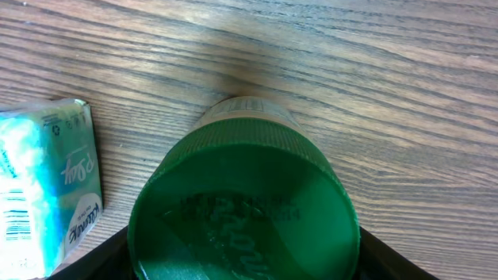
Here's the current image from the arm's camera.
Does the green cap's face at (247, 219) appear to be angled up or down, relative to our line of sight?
down
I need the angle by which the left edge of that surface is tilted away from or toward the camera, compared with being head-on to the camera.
1 deg toward
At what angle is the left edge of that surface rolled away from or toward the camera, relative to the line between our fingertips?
3 deg toward
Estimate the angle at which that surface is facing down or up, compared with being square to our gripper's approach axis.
12 deg up
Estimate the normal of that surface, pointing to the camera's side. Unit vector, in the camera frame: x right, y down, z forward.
[0.03, 0.24, -0.97]
